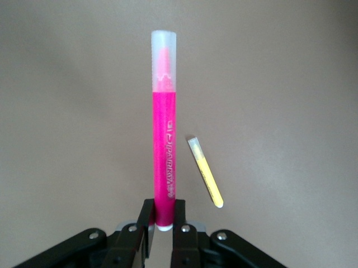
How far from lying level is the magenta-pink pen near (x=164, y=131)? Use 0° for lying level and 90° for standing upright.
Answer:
1 degree.
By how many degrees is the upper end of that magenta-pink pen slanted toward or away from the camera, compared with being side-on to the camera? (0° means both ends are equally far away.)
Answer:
13 degrees toward the camera.
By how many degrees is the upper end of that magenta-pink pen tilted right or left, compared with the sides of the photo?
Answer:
1 degree left.
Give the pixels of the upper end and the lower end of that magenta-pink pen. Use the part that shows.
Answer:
(x=163, y=30) and (x=166, y=230)
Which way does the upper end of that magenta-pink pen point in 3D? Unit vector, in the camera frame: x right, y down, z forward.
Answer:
[0.00, -0.98, -0.20]
